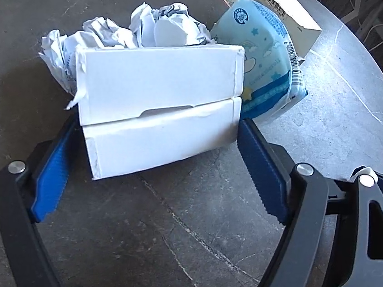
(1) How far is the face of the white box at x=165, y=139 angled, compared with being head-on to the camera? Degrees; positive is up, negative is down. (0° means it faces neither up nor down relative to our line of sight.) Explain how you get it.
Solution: Normal (right, down, forward): [0.45, 0.38, -0.81]
Result: -24
